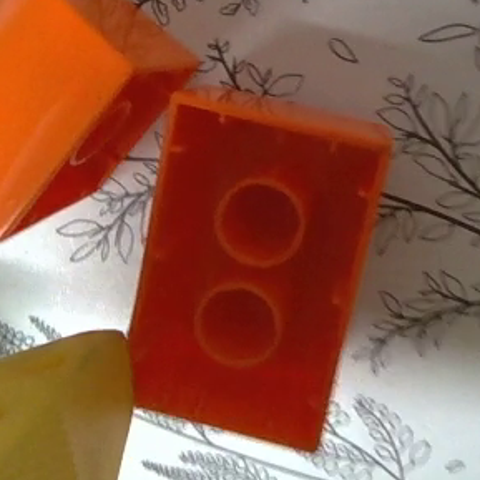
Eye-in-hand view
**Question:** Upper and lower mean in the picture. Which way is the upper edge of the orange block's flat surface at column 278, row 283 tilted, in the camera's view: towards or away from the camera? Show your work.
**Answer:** Normal (right, down, forward): [-0.19, 0.30, -0.94]
Result: towards the camera

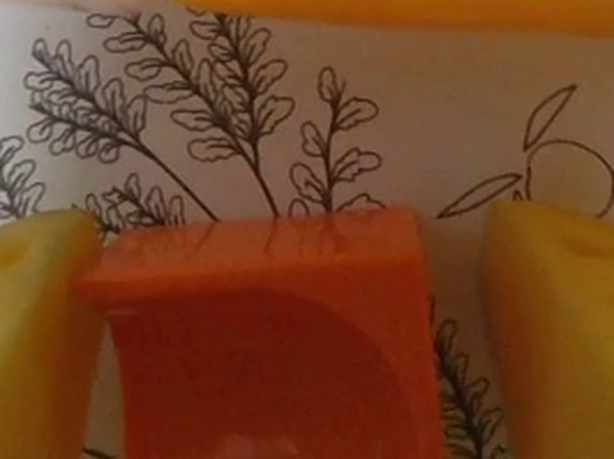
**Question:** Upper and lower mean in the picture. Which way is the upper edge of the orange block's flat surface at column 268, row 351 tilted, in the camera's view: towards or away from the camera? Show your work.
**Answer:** Normal (right, down, forward): [-0.10, 0.53, -0.84]
Result: towards the camera

